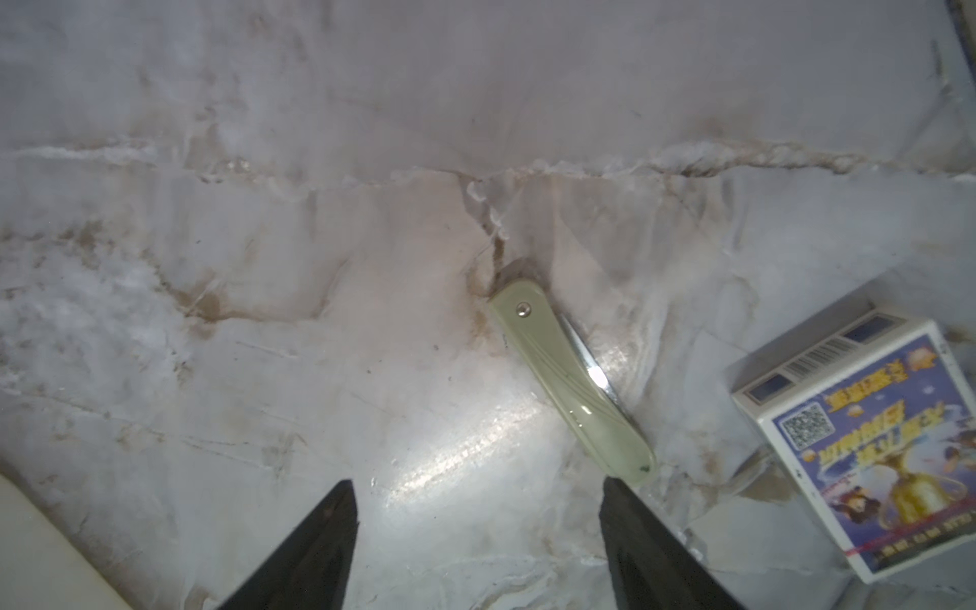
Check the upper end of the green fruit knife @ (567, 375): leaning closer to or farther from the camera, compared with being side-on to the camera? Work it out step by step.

Ends: upper (507, 285); lower (639, 484)
Axis, lower to upper (right, down, forward): [-0.58, -0.80, -0.15]
Result: closer

